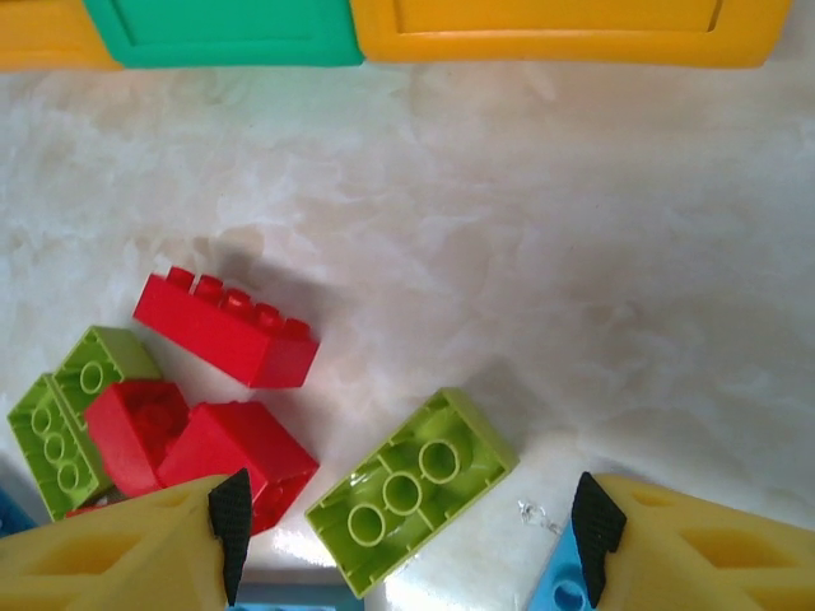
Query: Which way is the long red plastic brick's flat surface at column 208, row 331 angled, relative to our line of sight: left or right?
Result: Left
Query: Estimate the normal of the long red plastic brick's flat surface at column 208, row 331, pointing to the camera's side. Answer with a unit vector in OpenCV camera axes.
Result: (-0.37, -0.12, -0.92)
